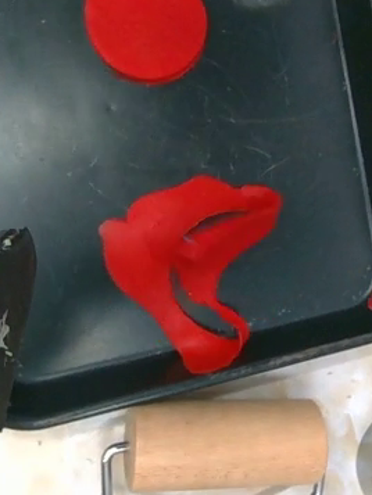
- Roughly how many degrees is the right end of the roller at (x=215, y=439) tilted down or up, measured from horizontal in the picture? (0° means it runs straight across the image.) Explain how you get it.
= Ends: right (x=327, y=433); left (x=103, y=444)
Result: 3 deg up
